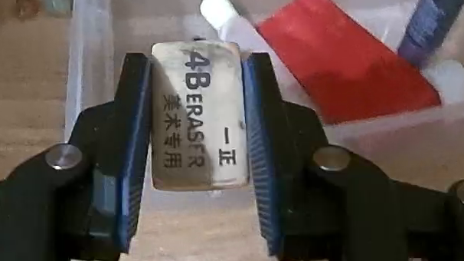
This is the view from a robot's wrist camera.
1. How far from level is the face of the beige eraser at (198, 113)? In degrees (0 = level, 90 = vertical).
29°.
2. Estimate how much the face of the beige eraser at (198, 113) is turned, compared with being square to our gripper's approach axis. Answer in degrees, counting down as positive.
-43
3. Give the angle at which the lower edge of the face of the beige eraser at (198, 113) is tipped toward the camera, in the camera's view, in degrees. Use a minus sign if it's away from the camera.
7
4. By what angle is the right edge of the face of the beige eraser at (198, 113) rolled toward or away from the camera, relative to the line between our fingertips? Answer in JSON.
{"direction": "toward", "degrees": 3}
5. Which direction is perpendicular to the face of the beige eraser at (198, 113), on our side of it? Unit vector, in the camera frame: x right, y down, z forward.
(0.04, -0.09, -1.00)
